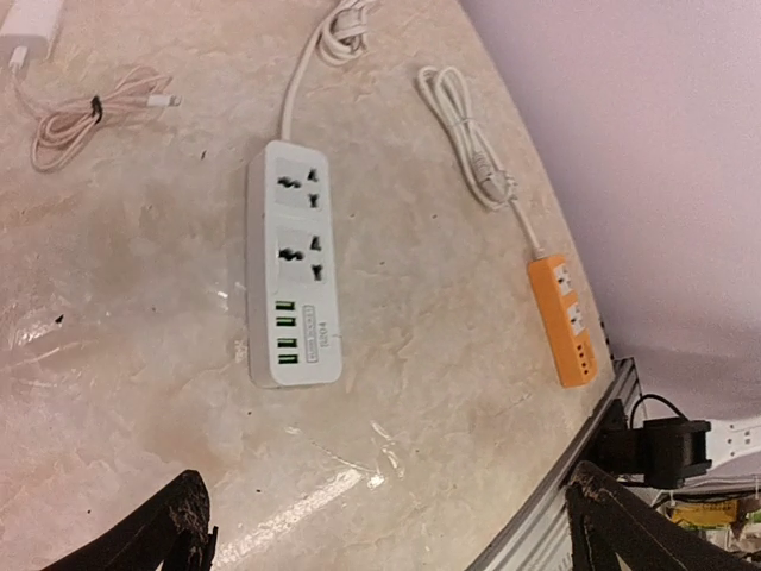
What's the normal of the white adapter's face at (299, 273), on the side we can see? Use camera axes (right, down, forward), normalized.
(0.60, -0.24, -0.76)
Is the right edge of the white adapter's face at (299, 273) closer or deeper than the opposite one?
Deeper.
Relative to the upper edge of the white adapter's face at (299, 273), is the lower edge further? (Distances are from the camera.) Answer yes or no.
No.
